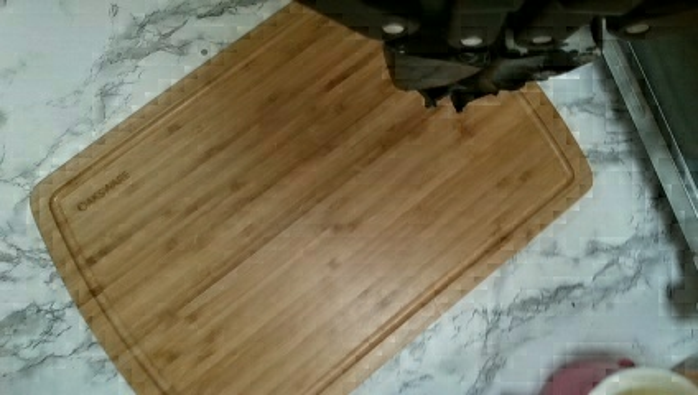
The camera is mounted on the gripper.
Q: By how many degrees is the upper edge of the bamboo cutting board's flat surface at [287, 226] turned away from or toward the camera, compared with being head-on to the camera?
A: away by 5 degrees
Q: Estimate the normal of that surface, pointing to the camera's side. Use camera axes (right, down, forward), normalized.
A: [0.01, -0.15, -0.99]
